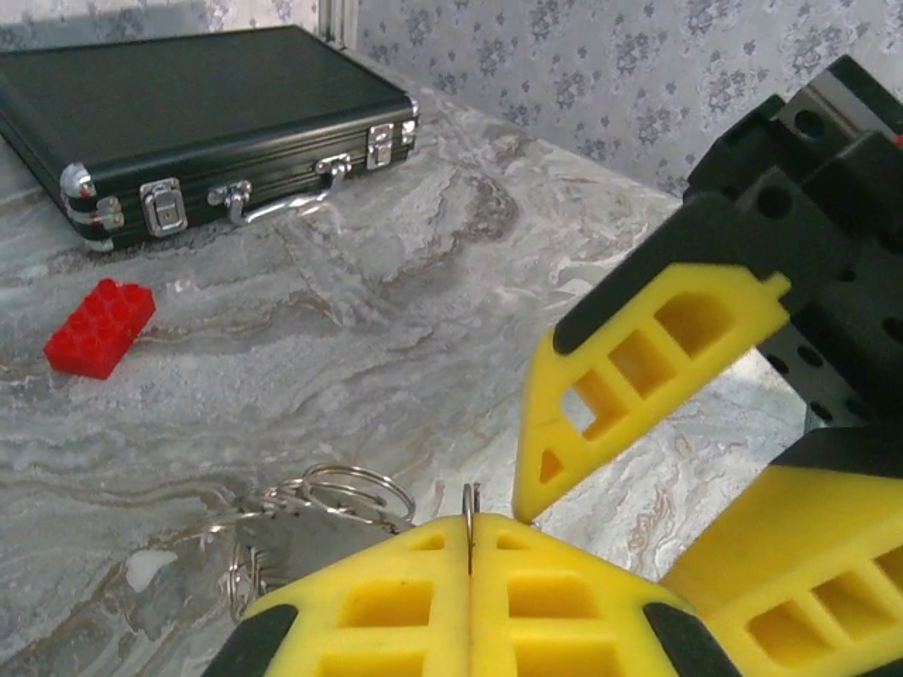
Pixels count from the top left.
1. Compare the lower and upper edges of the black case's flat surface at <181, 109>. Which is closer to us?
lower
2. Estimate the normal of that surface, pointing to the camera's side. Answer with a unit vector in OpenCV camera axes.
x=0.19, y=-0.67, z=-0.72
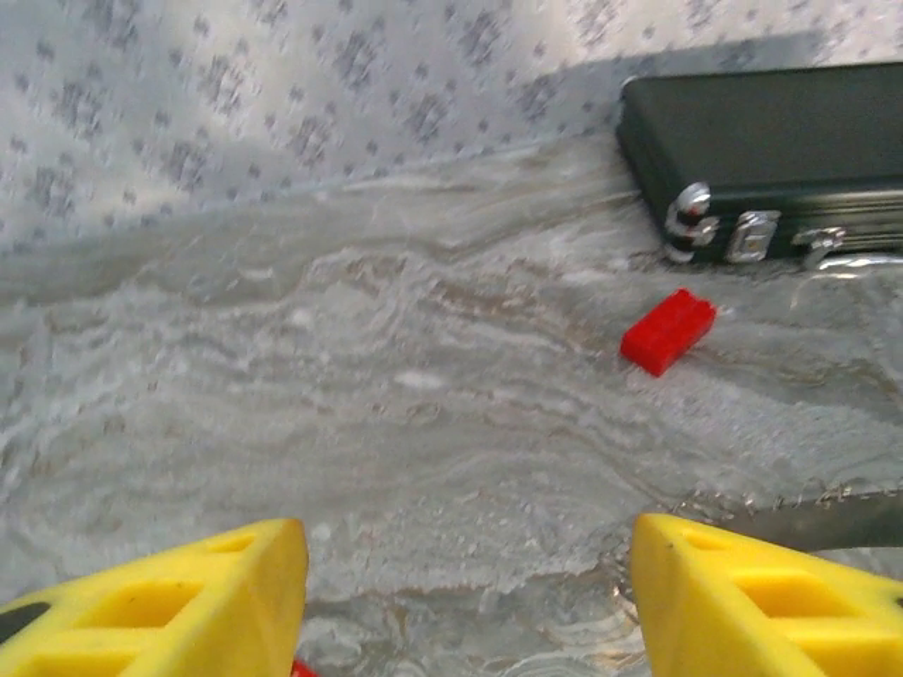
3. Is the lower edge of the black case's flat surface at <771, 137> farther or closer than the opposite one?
closer
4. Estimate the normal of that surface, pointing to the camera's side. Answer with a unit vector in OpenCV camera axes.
x=-0.07, y=-0.67, z=-0.74
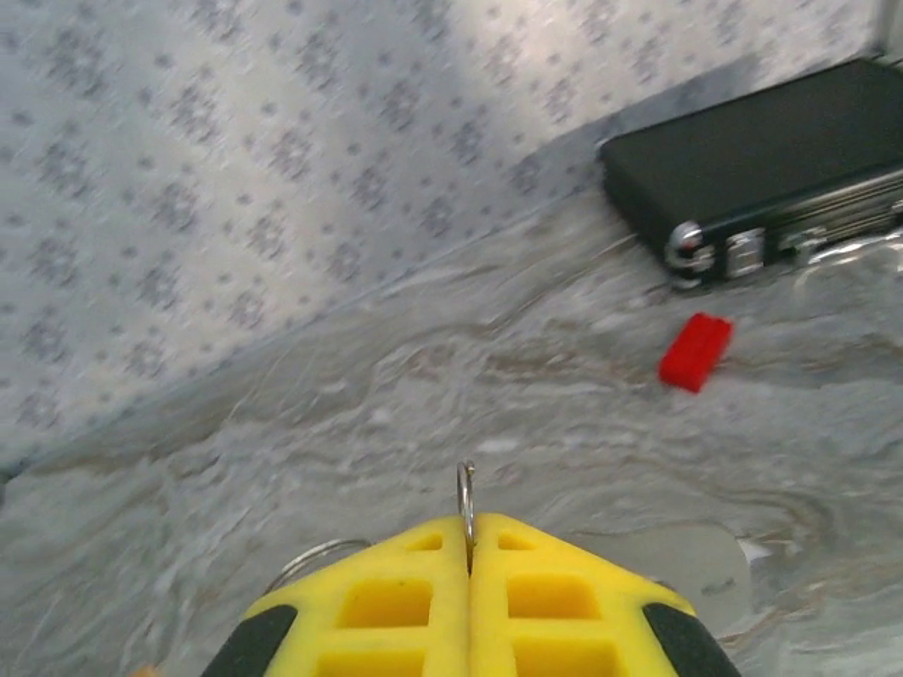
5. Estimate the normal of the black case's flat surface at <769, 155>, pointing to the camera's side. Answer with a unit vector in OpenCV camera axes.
x=-0.27, y=-0.70, z=-0.67
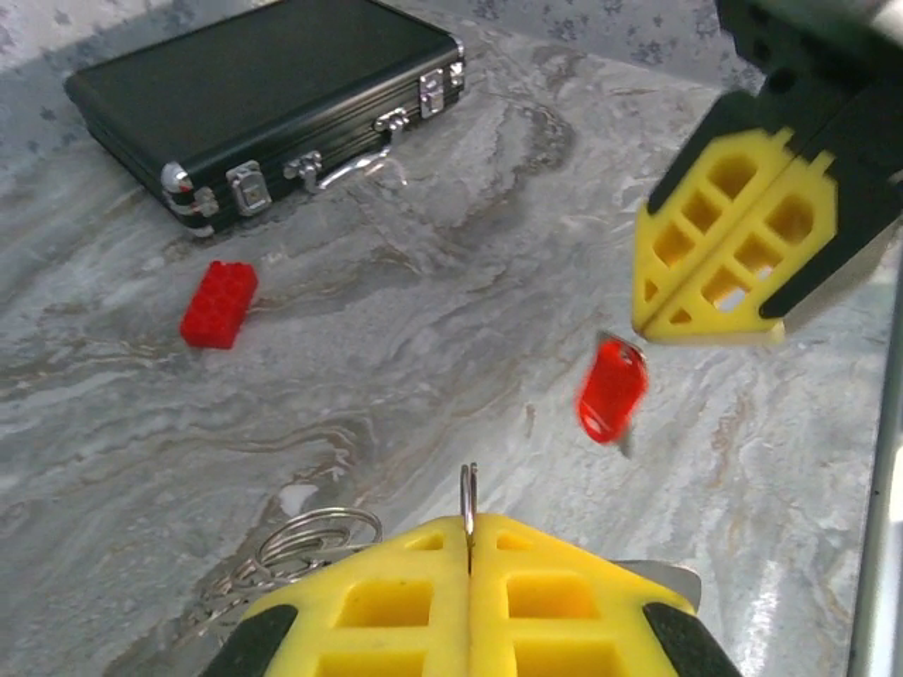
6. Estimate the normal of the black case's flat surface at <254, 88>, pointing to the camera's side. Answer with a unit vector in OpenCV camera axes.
x=0.00, y=-0.59, z=-0.81
